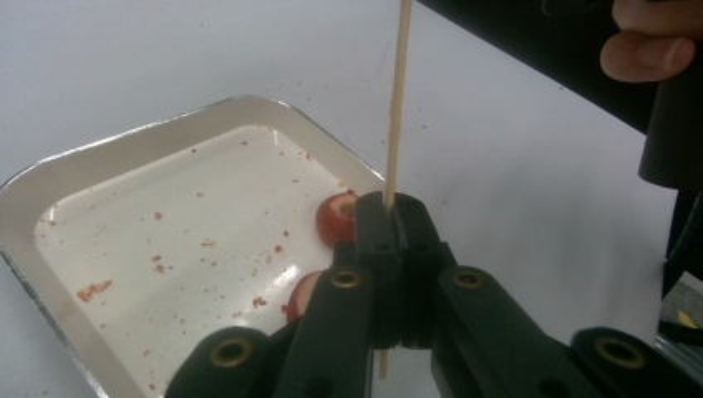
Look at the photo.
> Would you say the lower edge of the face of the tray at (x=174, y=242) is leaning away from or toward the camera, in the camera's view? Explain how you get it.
Normal (right, down, forward): [0.26, -0.64, -0.73]
Result: Toward the camera
